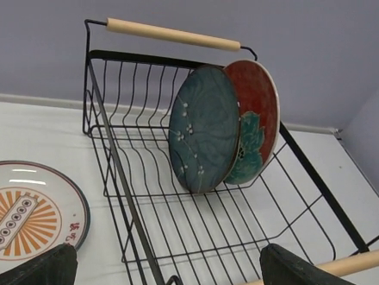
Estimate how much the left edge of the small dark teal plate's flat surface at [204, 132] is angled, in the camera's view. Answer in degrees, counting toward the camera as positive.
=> -55
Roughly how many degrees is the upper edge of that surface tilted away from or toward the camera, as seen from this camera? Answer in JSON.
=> {"direction": "away", "degrees": 7}
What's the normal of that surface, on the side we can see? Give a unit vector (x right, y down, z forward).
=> [-0.84, -0.05, -0.54]
